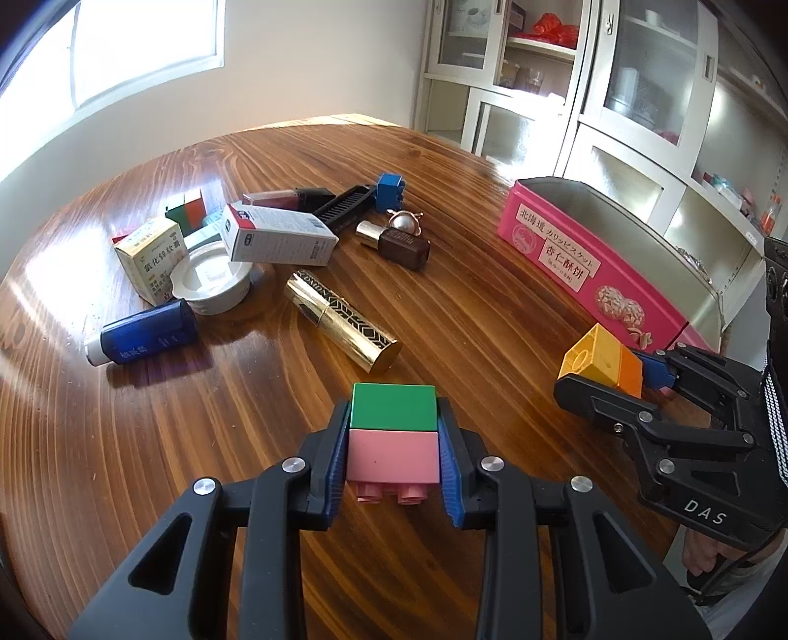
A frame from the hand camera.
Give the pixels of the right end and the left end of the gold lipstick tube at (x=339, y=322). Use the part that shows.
(x=388, y=367) and (x=291, y=276)
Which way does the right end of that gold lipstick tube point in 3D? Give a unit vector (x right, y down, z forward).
(0.71, 0.58, -0.40)
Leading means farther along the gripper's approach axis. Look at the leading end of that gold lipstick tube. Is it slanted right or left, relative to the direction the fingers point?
left
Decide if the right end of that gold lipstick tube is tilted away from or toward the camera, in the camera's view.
toward the camera
